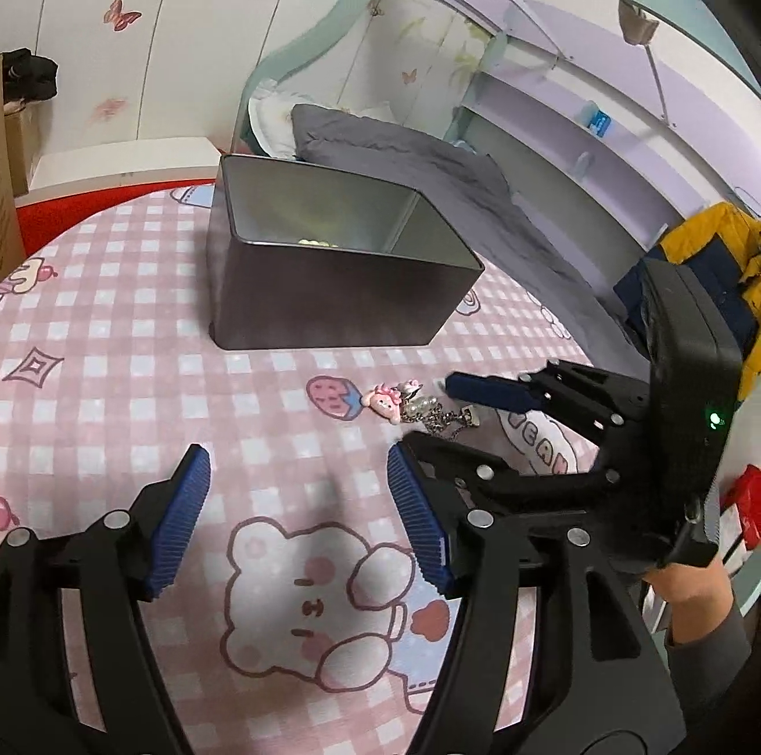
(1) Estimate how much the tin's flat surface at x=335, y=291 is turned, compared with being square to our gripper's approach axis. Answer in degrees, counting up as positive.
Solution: -40
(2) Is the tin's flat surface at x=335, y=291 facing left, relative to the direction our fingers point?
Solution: nope
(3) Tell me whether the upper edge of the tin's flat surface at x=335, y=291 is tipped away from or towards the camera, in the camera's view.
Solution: towards
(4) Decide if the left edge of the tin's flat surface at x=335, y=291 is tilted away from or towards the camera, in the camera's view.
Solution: towards
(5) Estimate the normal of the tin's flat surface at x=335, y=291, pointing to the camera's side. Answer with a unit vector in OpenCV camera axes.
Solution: (0.34, 0.83, -0.44)
